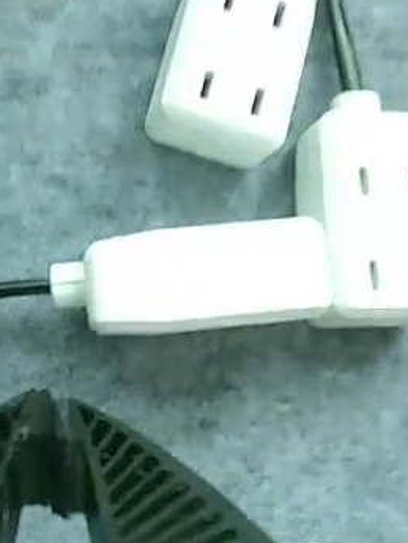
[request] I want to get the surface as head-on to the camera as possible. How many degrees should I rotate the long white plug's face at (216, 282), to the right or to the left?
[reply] turn it to the left by 13 degrees
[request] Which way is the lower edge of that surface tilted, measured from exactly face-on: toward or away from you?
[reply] toward me
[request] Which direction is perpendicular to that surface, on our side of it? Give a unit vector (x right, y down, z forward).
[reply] x=0.20, y=-0.16, z=-0.97
